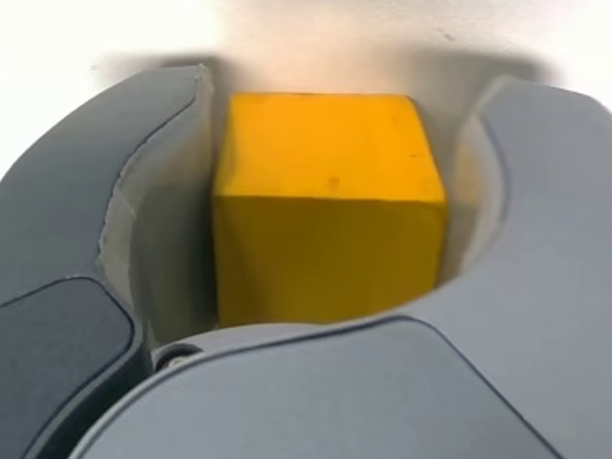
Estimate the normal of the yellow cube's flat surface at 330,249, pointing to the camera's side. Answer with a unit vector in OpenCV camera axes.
(-0.01, 0.52, -0.85)

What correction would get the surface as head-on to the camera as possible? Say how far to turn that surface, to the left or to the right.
turn it to the left by 2 degrees

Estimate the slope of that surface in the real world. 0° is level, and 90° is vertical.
7 degrees

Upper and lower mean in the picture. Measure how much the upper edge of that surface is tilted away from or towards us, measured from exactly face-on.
towards us by 33 degrees

